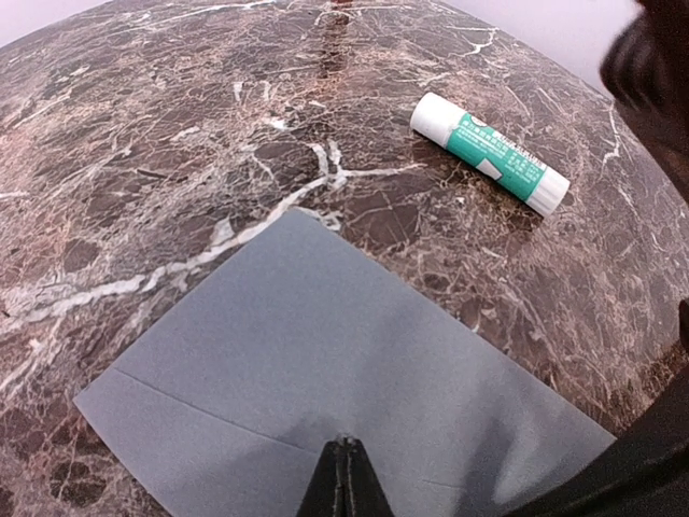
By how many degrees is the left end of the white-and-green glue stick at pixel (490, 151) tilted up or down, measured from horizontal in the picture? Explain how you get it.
Ends: left (416, 106); right (560, 202)
Result: up by 34 degrees
